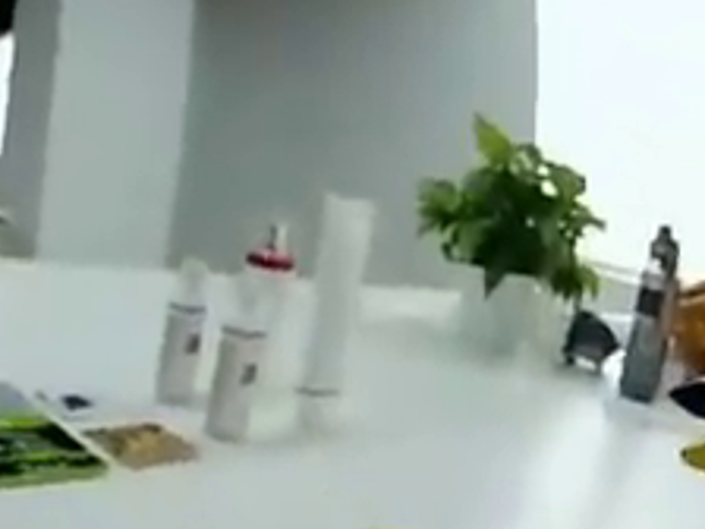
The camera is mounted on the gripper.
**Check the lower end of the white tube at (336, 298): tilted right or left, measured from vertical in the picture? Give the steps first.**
Ends: lower (317, 397); upper (349, 198)
Result: Left

